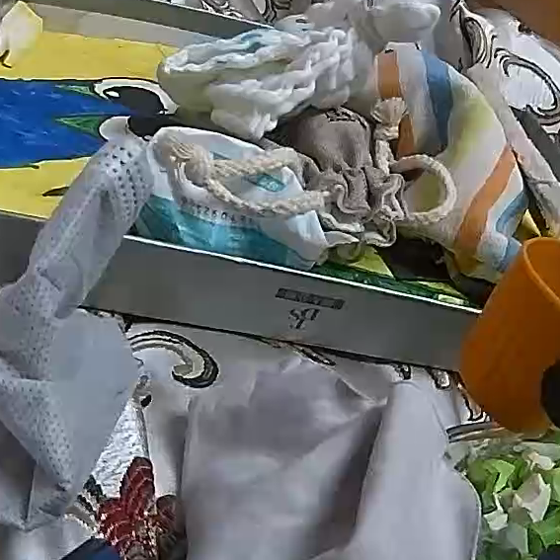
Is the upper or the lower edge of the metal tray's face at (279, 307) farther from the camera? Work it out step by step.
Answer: Normal (right, down, forward): (0.05, 0.62, -0.78)
Result: Lower.
